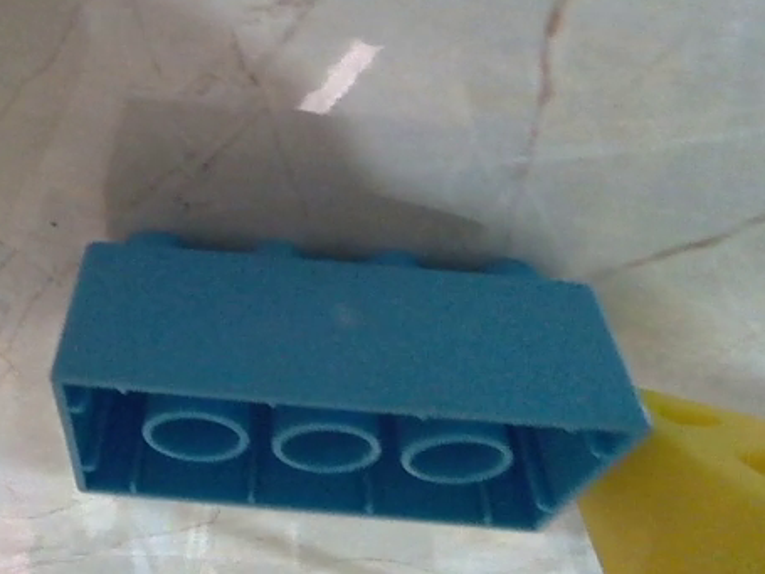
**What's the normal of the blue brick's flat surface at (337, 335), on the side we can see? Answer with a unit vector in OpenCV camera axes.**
[0.24, -0.52, -0.82]

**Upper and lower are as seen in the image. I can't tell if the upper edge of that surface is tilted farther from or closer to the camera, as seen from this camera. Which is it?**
Farther from the camera

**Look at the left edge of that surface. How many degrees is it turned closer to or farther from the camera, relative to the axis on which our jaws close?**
4° closer to the camera

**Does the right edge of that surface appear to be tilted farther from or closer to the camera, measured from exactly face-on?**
Farther from the camera

